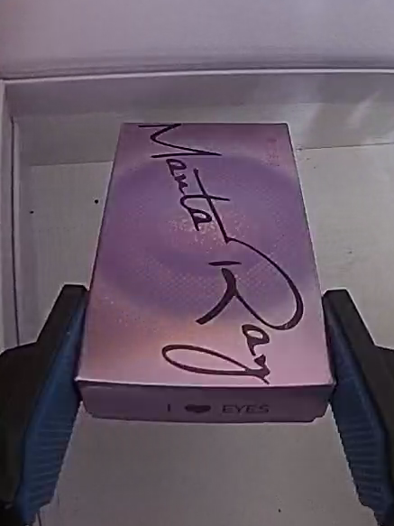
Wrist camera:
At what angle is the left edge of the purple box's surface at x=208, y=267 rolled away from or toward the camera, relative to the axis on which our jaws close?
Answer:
Toward the camera by 2 degrees
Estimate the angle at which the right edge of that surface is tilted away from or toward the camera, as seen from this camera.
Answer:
Away from the camera by 4 degrees
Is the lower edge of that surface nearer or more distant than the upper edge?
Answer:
Nearer
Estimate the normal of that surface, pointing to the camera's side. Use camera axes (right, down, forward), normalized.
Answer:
x=0.04, y=-0.65, z=-0.76
